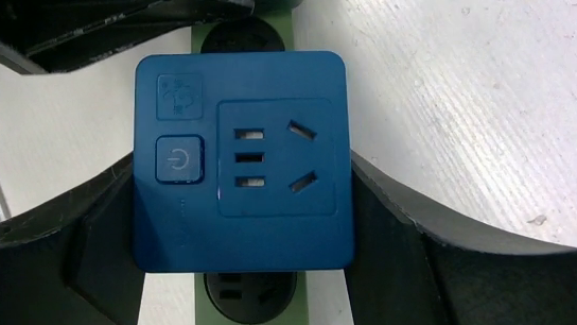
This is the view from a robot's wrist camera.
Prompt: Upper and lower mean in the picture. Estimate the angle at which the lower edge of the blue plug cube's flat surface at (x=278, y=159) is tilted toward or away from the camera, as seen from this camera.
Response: Away from the camera by 1 degree

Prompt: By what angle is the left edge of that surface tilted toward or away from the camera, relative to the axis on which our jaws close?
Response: Away from the camera by 2 degrees

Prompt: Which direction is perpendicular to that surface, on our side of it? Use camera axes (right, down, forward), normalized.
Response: (0.06, 0.02, -1.00)

